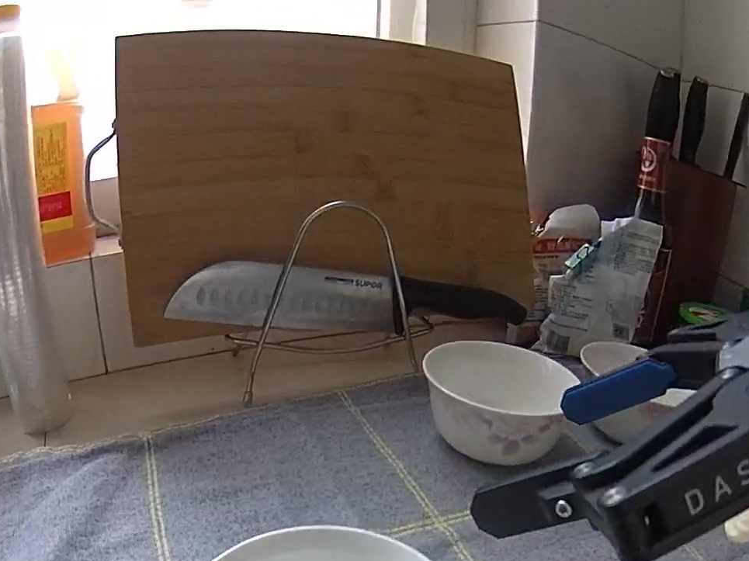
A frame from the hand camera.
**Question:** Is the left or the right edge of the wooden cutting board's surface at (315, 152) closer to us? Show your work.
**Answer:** Normal (right, down, forward): [0.43, -0.06, -0.90]
Result: Left

